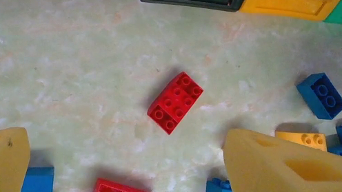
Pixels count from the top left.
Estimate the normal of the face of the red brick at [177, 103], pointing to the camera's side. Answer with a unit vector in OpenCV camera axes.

(0.37, -0.06, -0.93)

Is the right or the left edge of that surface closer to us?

The left edge

